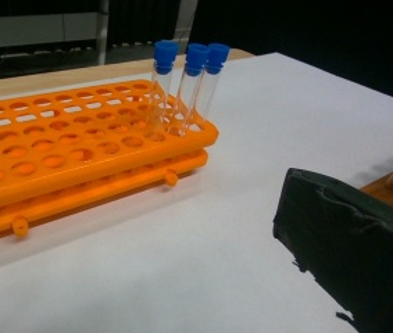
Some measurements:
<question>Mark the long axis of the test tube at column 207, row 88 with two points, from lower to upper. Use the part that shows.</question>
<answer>column 194, row 129 and column 220, row 43</answer>
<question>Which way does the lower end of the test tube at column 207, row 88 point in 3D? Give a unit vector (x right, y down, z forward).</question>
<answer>(-0.26, 0.83, 0.49)</answer>
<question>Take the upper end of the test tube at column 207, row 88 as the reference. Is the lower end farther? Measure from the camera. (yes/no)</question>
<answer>yes</answer>
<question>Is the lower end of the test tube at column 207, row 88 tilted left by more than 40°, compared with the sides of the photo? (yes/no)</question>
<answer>no</answer>
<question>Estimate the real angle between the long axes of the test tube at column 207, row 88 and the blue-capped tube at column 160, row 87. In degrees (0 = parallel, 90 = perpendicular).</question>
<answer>12°</answer>
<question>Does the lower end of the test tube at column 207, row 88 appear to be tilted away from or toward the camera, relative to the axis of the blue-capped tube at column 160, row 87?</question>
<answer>toward the camera</answer>
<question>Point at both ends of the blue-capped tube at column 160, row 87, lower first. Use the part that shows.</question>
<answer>column 154, row 131 and column 167, row 40</answer>
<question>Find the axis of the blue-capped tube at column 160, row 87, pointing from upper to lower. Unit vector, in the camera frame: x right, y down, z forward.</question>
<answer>(-0.20, 0.72, 0.66)</answer>
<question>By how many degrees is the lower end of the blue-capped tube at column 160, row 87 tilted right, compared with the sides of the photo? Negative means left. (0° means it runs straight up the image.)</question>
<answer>-8</answer>
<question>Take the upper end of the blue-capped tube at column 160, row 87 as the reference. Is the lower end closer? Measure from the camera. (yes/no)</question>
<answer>no</answer>
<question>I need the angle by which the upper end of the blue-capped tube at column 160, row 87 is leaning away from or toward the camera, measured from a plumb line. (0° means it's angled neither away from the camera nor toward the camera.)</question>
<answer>toward the camera by 5°</answer>
